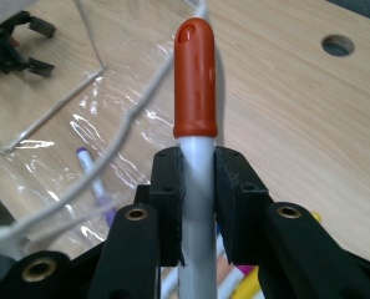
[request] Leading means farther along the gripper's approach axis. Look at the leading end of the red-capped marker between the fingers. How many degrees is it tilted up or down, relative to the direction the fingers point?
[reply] up by 69 degrees
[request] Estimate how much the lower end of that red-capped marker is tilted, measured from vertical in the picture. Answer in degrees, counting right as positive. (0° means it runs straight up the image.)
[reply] 1
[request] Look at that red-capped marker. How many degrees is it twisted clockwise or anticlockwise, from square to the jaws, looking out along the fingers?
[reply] anticlockwise by 1 degree
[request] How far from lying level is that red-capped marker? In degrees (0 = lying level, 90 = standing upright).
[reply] 23 degrees
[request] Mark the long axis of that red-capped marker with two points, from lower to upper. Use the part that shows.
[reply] <196, 138> and <194, 17>
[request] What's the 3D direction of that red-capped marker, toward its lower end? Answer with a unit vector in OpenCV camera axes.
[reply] x=0.01, y=1.00, z=-0.06
